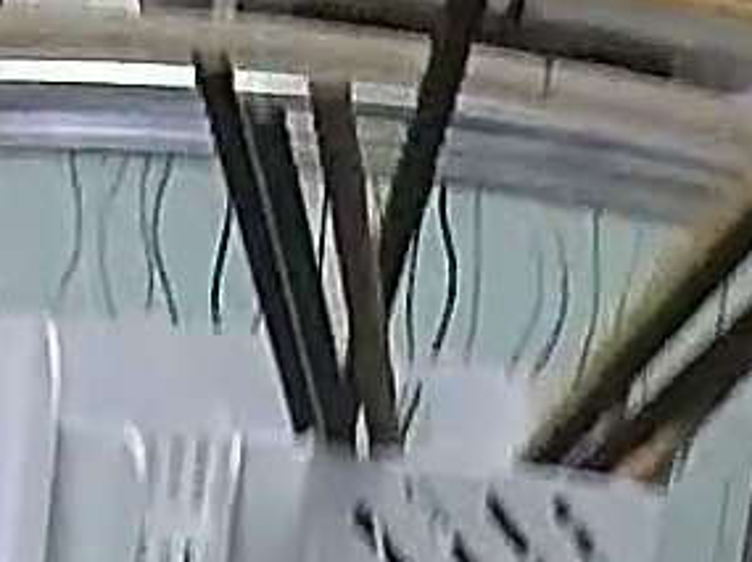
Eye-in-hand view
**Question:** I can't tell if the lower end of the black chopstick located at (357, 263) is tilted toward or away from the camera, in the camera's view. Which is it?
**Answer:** Away.

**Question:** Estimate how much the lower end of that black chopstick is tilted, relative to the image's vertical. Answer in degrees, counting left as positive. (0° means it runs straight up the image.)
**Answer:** -8

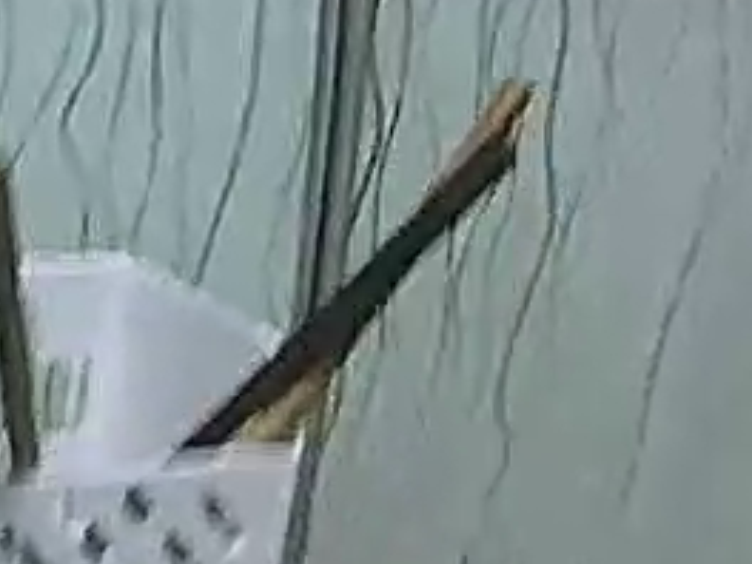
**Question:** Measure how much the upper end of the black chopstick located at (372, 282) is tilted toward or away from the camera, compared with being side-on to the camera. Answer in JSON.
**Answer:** {"direction": "toward", "degrees": 4}

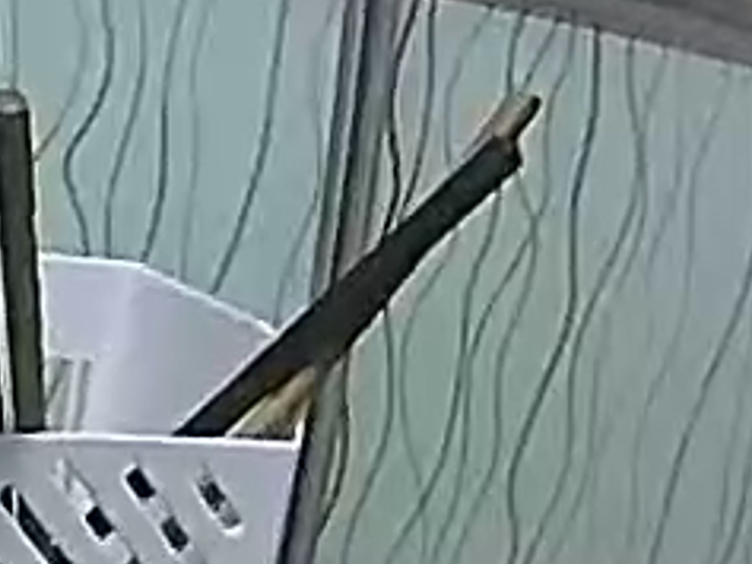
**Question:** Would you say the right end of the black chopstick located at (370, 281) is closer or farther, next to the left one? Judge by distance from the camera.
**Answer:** Closer.

